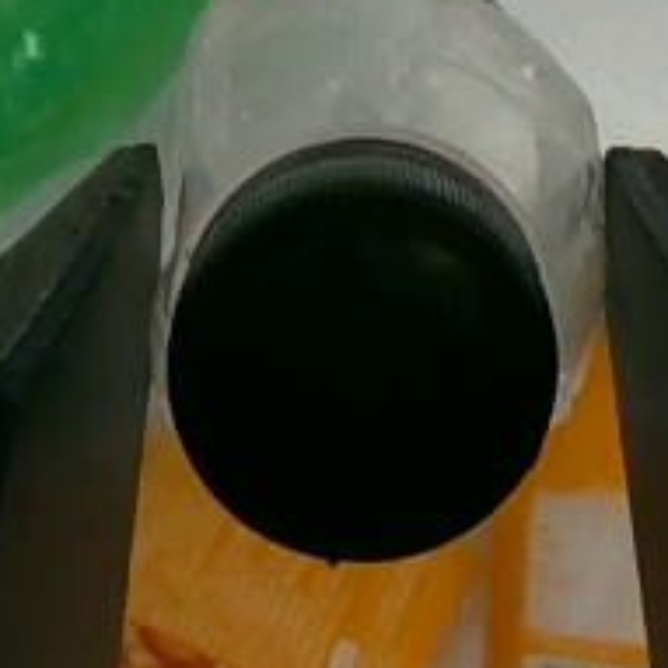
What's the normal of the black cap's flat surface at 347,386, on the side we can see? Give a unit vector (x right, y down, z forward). (-0.04, 0.31, -0.95)
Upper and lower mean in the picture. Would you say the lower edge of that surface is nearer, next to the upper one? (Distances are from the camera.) No.
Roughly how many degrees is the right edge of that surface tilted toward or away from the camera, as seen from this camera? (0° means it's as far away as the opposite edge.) Toward by 2°.
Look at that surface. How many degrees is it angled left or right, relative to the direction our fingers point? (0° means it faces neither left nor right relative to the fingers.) 0°.
